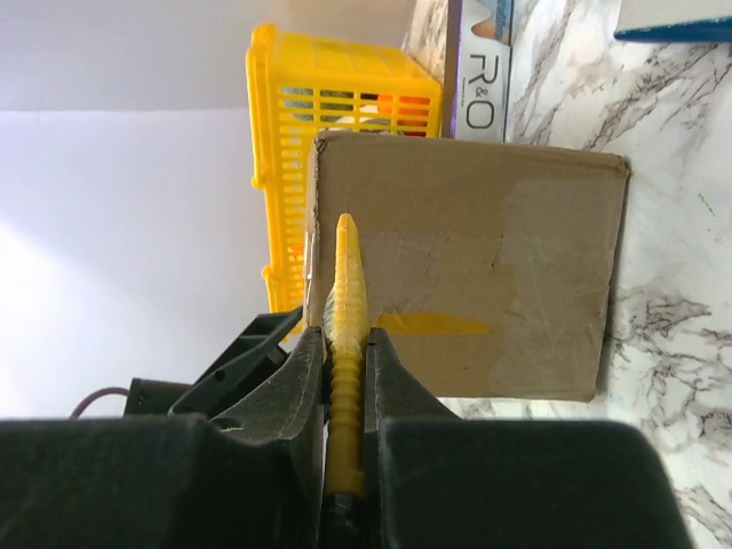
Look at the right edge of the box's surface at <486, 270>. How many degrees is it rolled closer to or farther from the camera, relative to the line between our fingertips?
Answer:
farther from the camera by 8 degrees
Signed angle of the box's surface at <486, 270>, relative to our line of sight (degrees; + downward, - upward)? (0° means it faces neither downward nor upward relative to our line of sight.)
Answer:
15
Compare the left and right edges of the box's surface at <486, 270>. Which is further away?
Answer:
the right edge
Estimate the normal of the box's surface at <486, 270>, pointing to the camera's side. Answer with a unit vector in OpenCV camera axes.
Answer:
[0.13, 0.25, -0.96]
